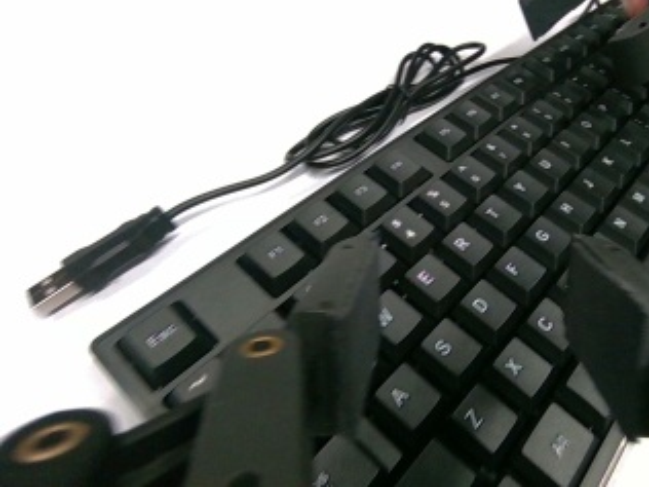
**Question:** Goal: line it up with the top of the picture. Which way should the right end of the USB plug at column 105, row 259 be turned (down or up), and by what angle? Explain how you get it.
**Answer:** Ends: right column 168, row 218; left column 30, row 307
Result: Turn it 33° down

